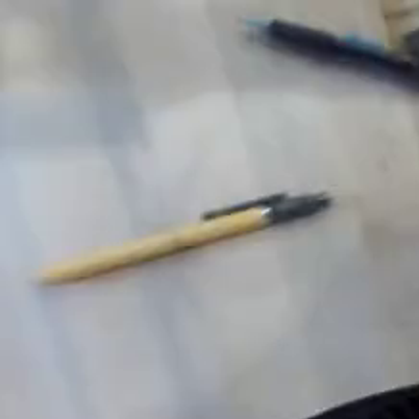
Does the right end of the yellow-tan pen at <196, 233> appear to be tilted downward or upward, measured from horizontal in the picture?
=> Upward.
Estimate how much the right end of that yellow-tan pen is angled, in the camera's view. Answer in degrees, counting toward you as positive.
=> 15
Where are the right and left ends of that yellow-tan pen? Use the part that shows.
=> <327, 194> and <41, 280>
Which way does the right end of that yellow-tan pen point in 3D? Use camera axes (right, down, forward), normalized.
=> x=0.91, y=-0.34, z=-0.22
